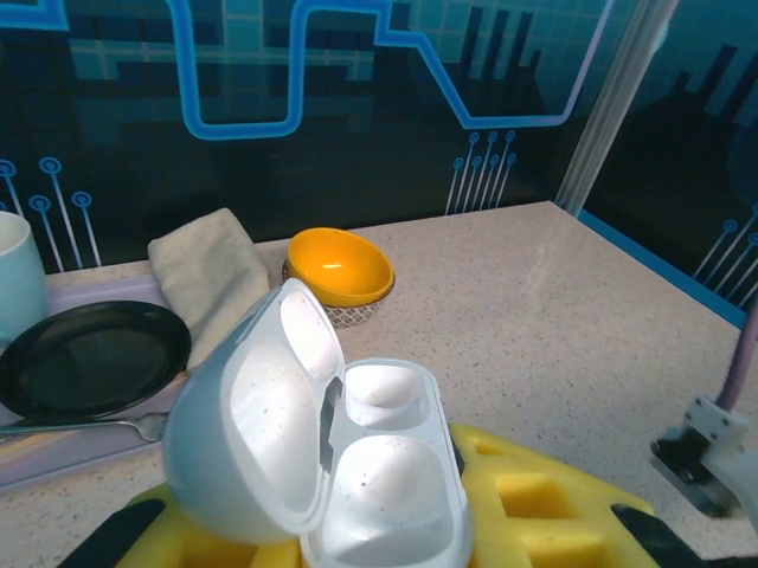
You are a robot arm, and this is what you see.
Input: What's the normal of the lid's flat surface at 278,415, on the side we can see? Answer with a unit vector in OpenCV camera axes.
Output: [0.86, -0.46, -0.20]
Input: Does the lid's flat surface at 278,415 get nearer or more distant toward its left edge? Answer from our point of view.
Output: nearer
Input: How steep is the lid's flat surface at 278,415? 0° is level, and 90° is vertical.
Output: 51 degrees
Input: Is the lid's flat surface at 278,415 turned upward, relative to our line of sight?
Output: yes
